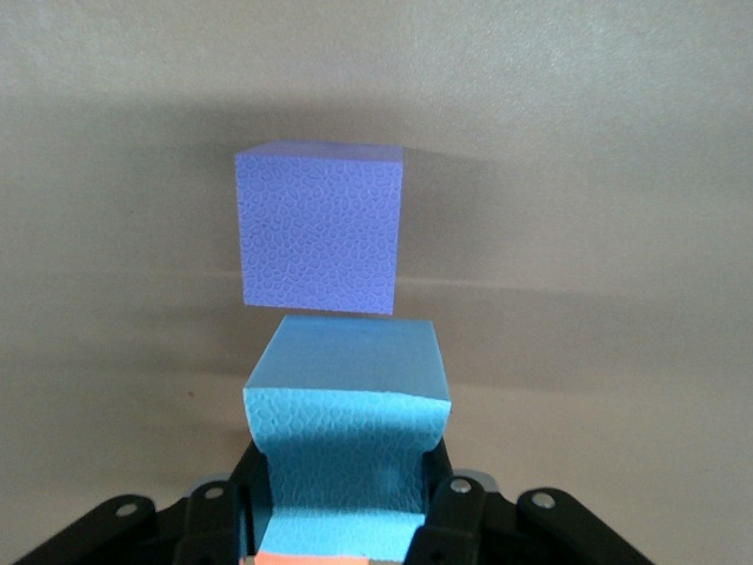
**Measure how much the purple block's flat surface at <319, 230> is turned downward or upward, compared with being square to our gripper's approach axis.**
Downward by 16 deg.

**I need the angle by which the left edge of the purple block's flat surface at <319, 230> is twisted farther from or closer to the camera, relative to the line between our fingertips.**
Farther from the camera by 4 deg.

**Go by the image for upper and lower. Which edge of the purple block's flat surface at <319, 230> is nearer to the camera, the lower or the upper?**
The upper edge.

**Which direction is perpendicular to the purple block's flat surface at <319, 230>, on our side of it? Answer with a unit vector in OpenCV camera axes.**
(-0.06, 0.37, -0.93)

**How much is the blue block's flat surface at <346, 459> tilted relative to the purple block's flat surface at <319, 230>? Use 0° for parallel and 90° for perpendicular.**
6 deg.

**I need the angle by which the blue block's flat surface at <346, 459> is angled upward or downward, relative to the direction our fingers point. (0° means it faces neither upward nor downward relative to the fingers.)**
Downward by 10 deg.

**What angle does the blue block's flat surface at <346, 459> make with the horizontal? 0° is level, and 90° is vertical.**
7 deg.

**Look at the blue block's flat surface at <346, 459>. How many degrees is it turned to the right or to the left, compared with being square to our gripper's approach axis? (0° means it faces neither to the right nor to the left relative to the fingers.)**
To the left by 3 deg.

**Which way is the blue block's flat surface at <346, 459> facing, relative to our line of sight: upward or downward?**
Downward.

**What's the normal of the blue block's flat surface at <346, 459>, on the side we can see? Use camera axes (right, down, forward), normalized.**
(-0.04, 0.28, -0.96)

